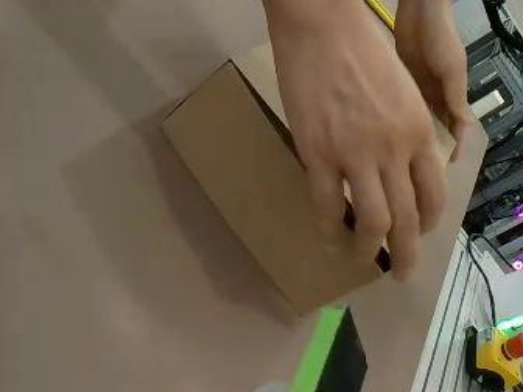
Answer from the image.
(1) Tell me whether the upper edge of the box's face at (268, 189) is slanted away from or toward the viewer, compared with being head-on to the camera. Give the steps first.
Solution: Normal (right, down, forward): [-0.44, 0.43, -0.79]
Result: toward
